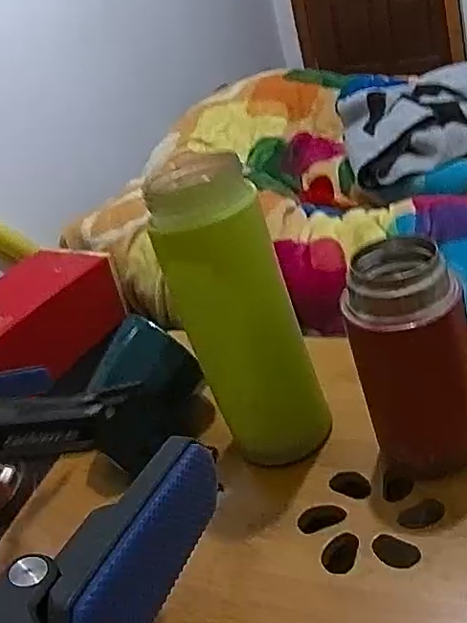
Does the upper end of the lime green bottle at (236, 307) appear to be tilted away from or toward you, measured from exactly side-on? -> toward me
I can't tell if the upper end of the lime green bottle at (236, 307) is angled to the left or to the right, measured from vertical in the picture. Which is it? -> to the left
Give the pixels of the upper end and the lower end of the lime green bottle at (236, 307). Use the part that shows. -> (186, 150) and (297, 460)
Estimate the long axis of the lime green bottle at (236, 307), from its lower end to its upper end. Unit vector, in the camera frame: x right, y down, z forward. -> (-0.31, -0.84, -0.45)
